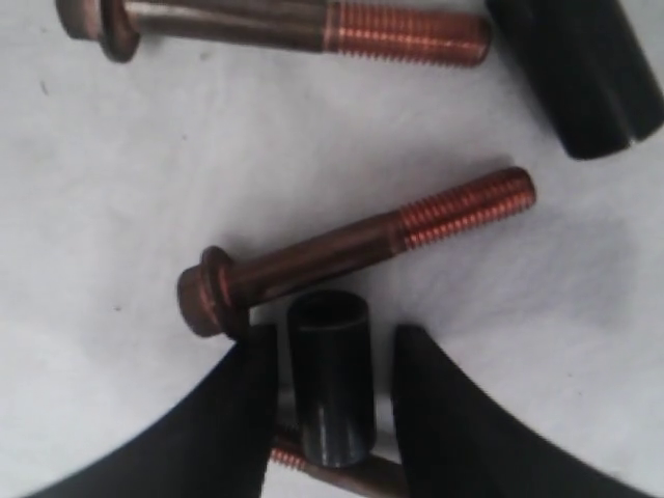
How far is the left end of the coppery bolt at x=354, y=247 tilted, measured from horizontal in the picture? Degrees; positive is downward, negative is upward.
20

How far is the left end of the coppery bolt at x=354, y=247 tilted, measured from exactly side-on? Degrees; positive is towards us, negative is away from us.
-2

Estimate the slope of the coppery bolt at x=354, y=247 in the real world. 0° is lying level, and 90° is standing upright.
7°

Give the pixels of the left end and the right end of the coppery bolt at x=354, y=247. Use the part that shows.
x=181, y=310 and x=532, y=183

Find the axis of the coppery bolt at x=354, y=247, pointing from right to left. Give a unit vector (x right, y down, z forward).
(-0.94, 0.34, 0.08)

